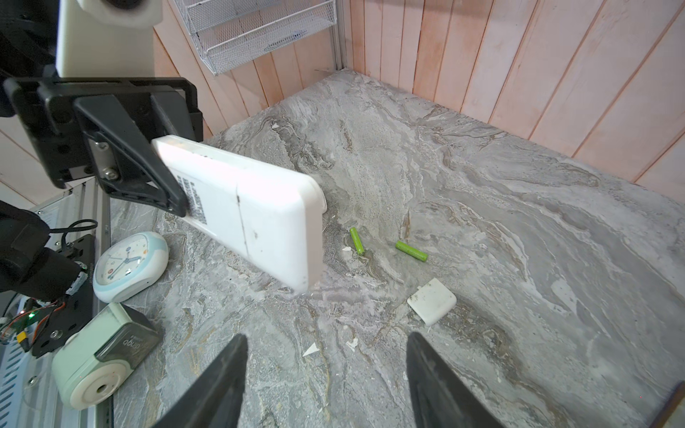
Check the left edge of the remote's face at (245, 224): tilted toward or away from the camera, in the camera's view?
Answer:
Away.
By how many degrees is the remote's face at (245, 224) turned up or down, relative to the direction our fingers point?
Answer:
Down by 3 deg.
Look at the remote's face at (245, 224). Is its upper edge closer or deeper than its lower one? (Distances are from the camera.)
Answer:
Closer.
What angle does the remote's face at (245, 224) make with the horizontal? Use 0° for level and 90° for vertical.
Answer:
68 deg.
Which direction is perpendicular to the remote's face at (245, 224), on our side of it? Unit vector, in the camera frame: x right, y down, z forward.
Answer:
(-0.51, 0.42, -0.75)
